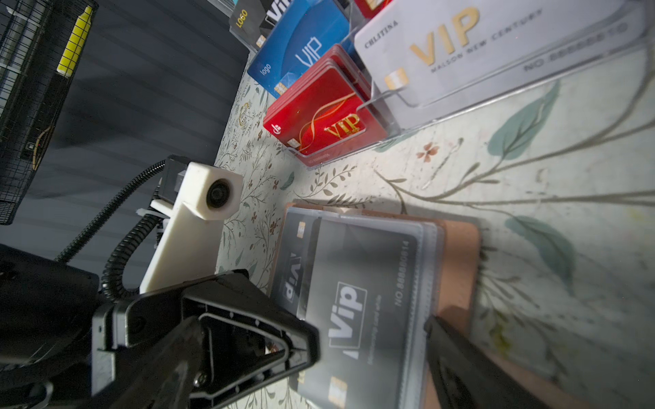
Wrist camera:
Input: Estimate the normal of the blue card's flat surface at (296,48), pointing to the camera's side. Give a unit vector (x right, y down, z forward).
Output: [-0.30, 0.87, -0.38]
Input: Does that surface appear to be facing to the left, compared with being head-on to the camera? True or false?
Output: True.
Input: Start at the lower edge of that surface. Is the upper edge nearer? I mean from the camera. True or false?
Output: True.
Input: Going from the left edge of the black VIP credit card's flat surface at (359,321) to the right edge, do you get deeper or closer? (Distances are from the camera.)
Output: Closer.
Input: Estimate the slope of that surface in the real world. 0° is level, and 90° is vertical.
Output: 11°.
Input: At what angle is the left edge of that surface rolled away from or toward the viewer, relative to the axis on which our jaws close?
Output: Away from the viewer by 41°.
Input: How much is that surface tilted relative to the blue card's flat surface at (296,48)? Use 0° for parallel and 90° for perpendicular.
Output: 74°.
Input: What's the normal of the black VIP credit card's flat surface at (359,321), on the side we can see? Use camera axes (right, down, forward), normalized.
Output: [-0.62, -0.22, -0.76]
